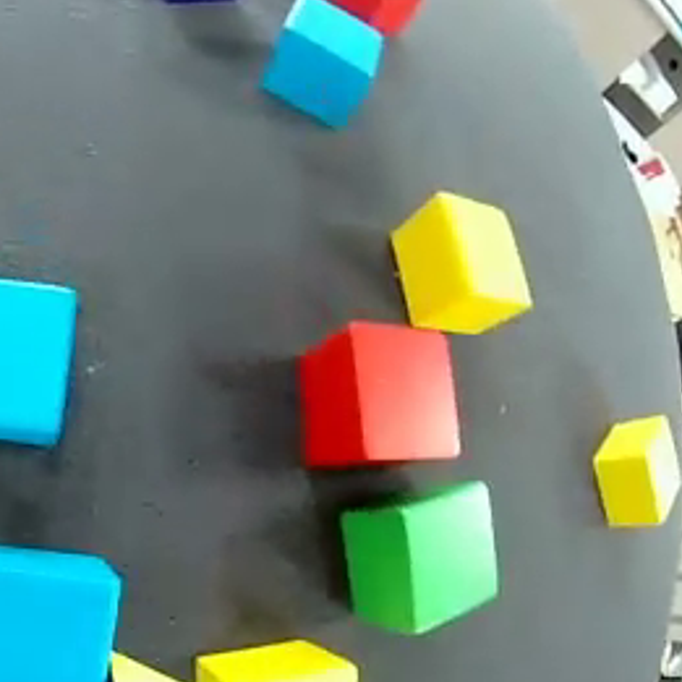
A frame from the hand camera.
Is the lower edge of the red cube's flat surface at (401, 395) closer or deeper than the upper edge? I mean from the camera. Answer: closer
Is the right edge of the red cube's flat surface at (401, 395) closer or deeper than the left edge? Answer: deeper
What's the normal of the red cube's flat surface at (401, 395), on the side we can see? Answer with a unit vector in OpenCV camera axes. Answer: (0.47, -0.30, -0.83)
